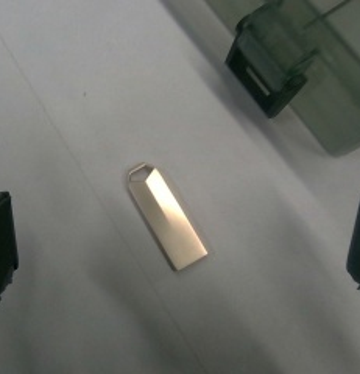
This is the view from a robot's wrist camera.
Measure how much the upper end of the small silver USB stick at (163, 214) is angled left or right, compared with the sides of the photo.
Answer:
30 degrees left.
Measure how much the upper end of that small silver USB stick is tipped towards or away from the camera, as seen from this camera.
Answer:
5 degrees away.
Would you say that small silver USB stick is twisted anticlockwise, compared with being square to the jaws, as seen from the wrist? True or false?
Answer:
True.
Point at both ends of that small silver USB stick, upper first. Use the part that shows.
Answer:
(136, 167) and (192, 264)
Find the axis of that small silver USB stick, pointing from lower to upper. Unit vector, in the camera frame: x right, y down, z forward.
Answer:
[-0.51, -0.85, 0.14]
